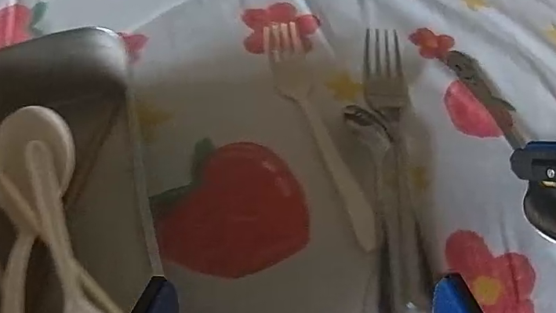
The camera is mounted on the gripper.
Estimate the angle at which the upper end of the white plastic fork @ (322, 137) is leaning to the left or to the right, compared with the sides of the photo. To the left by 26 degrees.
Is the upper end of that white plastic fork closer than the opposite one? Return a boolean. False
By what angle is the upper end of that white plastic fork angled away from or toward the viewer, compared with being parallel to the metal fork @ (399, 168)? Toward the viewer by 5 degrees.
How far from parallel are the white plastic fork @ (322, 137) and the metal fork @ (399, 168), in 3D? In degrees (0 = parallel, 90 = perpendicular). 20 degrees.
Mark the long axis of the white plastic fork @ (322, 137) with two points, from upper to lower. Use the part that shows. (267, 26) and (376, 249)
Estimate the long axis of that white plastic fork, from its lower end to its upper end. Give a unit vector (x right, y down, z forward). x=-0.34, y=-0.80, z=0.50
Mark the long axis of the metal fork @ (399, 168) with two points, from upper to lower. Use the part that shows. (377, 27) and (416, 310)
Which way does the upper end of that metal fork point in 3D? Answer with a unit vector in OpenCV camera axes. x=0.01, y=-0.84, z=0.54
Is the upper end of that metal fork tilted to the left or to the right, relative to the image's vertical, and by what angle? To the left by 8 degrees.
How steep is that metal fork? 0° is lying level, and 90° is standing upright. 0 degrees.
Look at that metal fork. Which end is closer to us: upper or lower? The lower end.
